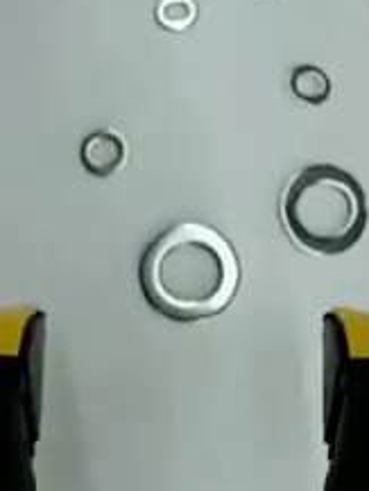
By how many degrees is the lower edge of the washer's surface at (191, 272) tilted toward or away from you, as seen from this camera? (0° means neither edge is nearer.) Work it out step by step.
Normal (right, down, forward): x=0.02, y=-0.14, z=-0.99
Result: toward me by 5 degrees

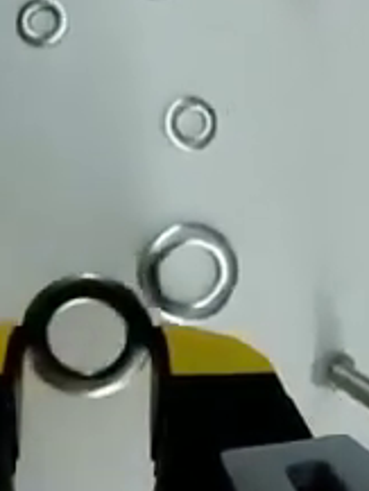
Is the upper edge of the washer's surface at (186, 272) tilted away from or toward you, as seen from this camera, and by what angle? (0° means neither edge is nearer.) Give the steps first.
Normal (right, down, forward): x=0.19, y=0.07, z=-0.98
Result: toward me by 8 degrees

